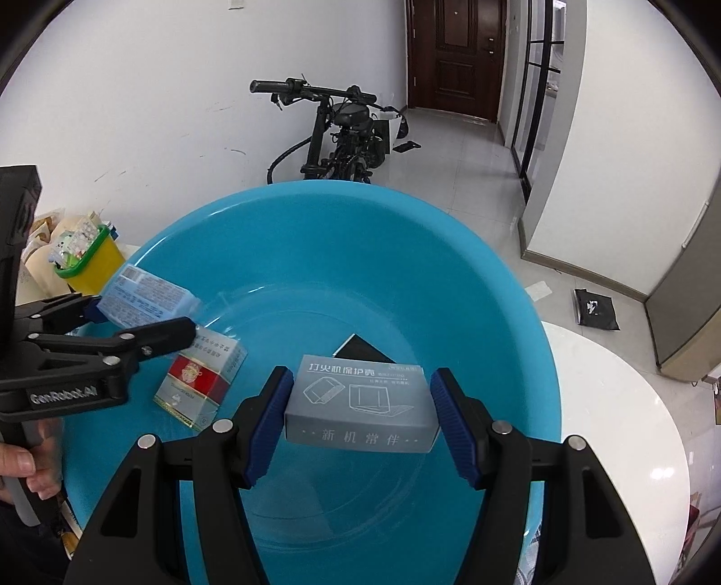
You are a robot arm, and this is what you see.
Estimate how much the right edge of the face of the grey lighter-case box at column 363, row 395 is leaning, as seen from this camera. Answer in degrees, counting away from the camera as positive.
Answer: 6
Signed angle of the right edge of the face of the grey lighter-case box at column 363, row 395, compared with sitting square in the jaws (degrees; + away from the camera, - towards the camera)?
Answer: 4
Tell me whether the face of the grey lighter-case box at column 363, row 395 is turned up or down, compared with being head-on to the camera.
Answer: up
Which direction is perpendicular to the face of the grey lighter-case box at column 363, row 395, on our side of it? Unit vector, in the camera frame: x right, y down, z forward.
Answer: [0.08, -0.79, -0.61]
